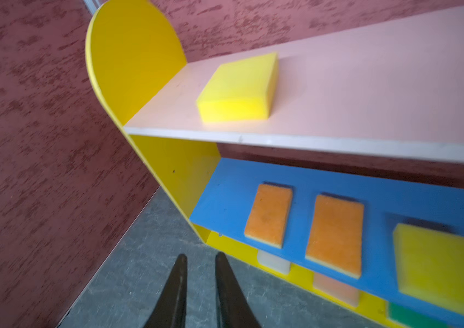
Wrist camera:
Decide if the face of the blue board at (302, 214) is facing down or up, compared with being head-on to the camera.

Up.

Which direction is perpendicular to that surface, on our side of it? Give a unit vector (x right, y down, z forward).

[-0.24, -0.68, -0.69]

